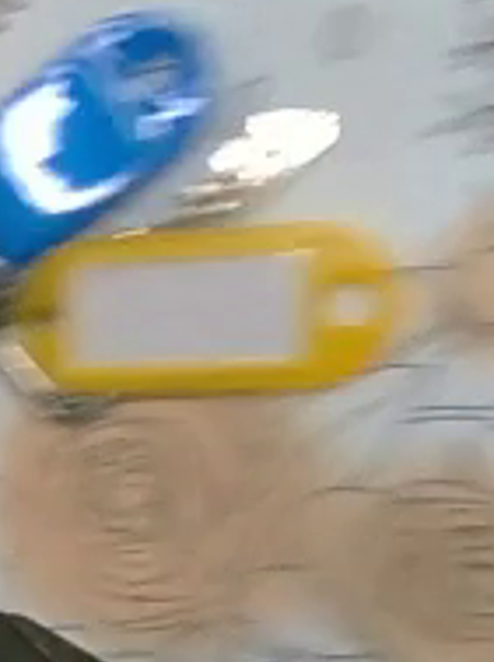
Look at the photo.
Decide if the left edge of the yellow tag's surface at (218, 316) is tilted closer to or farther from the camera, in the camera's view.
farther from the camera
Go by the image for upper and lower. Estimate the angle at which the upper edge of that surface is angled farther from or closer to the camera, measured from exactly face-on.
1° farther from the camera
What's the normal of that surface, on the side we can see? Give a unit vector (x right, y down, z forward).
(-0.15, -0.01, -0.99)
